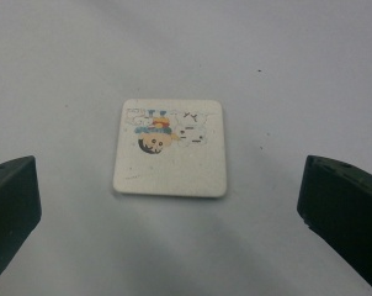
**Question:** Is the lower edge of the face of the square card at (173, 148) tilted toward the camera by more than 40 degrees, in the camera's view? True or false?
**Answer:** False

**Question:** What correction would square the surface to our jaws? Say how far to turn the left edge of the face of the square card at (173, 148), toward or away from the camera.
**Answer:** Turn it toward the camera by 4 degrees

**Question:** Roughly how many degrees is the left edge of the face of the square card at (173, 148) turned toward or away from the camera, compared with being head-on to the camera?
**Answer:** Toward by 2 degrees

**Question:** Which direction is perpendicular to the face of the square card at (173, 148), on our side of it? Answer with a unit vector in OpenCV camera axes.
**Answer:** (0.08, -0.41, -0.91)

